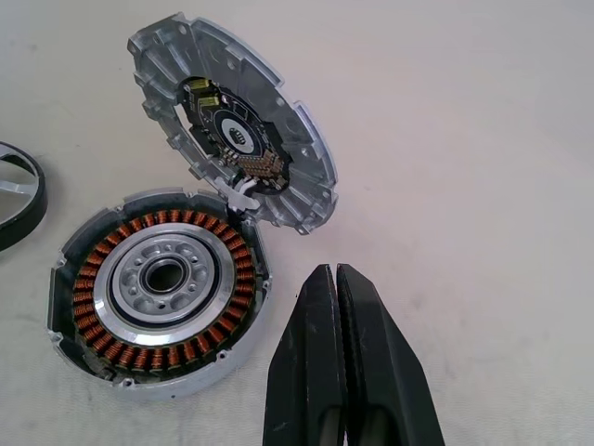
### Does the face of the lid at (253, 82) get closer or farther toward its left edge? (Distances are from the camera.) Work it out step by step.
Normal (right, down, forward): (-0.63, 0.69, -0.36)
Result: farther

